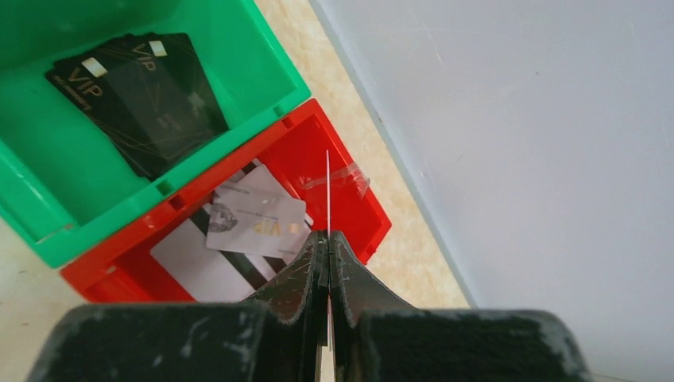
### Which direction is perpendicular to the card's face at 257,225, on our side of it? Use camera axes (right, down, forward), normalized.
(0.65, -0.16, -0.74)

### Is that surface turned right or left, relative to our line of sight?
Right

